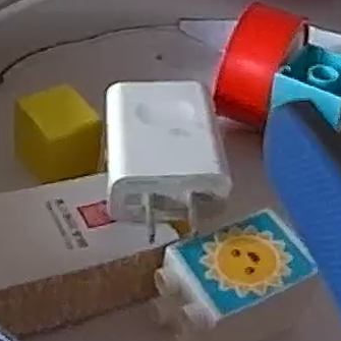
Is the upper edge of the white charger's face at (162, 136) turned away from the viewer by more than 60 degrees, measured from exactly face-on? No
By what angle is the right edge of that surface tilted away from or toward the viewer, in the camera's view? 7 degrees away from the viewer
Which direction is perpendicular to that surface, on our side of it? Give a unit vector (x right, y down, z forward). [0.10, -0.69, -0.71]
